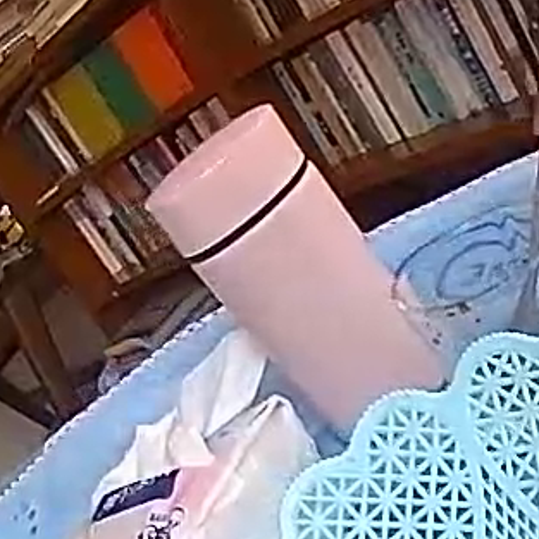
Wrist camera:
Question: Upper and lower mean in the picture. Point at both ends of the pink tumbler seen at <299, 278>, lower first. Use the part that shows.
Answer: <399, 416> and <205, 140>

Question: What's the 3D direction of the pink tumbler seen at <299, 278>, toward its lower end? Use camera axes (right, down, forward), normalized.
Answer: [0.58, 0.75, 0.31]

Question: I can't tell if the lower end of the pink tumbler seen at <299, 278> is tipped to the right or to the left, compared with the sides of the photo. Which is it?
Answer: To the right

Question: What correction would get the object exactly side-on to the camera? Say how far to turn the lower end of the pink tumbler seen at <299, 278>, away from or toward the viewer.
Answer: Turn it toward the viewer by 20°

